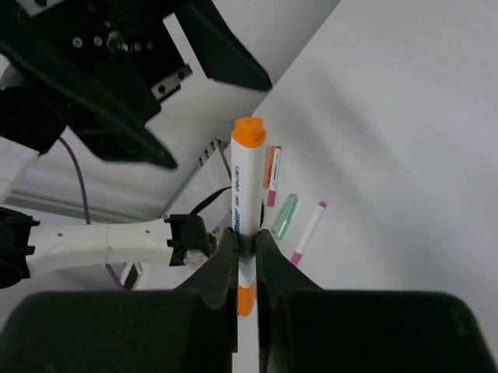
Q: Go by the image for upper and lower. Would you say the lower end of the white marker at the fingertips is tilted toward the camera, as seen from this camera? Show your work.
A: Ends: lower 246,315; upper 249,117
Axis, upper to lower (right, down, forward): (-0.01, 0.80, 0.60)
Result: no
